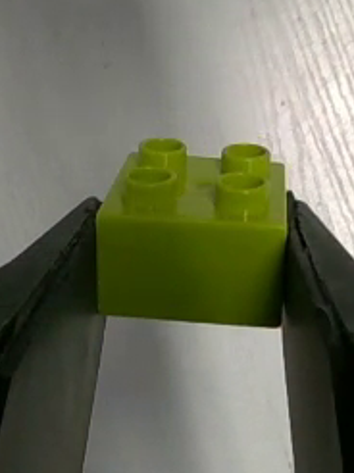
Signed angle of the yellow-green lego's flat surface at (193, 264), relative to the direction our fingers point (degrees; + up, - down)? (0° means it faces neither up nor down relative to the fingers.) 33
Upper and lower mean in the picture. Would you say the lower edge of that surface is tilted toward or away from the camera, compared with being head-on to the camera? away
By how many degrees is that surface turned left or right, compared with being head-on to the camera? left by 7 deg
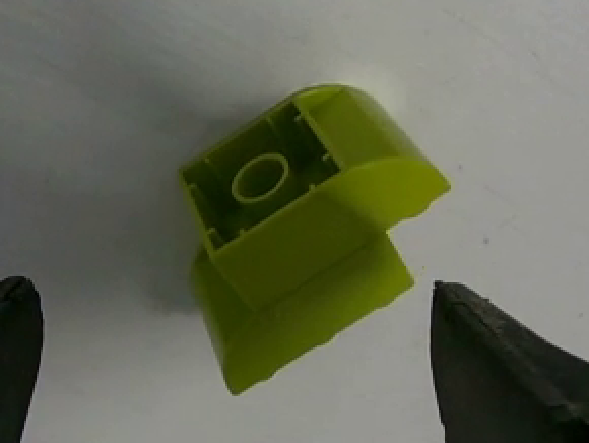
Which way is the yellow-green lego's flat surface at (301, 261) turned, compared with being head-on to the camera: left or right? right
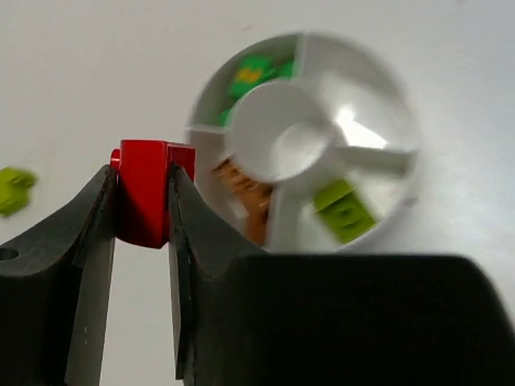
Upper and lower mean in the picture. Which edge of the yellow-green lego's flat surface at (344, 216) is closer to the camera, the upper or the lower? lower
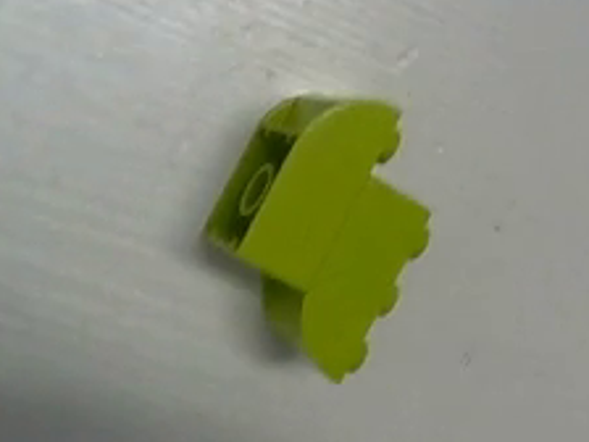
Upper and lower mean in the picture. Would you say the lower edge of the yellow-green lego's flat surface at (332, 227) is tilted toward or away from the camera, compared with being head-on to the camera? away
